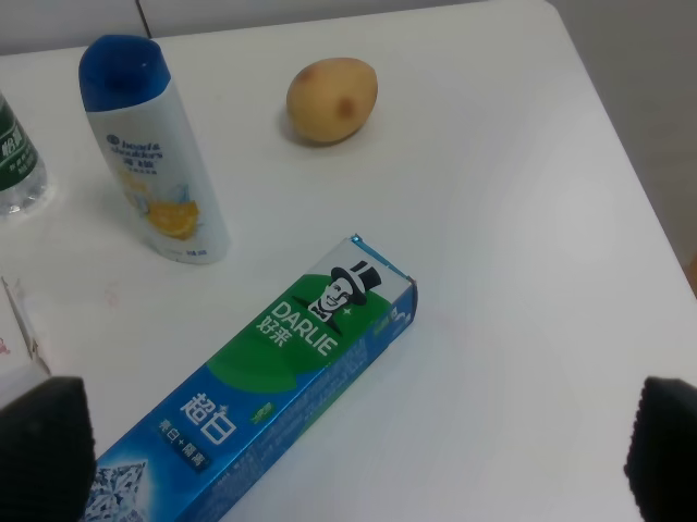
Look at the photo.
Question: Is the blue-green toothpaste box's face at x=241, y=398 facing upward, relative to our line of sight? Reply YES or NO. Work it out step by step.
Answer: Normal (right, down, forward): [-0.06, -0.59, -0.80]
Result: YES

